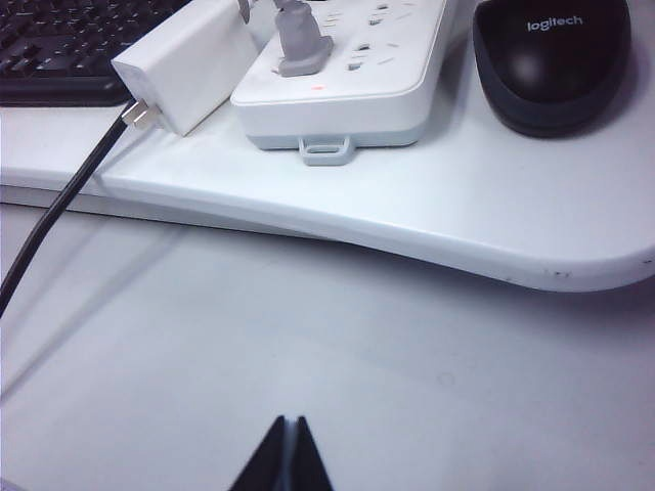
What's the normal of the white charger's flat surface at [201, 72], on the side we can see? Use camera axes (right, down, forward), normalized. [0.71, 0.34, -0.62]
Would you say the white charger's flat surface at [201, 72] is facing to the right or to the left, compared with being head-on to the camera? To the right
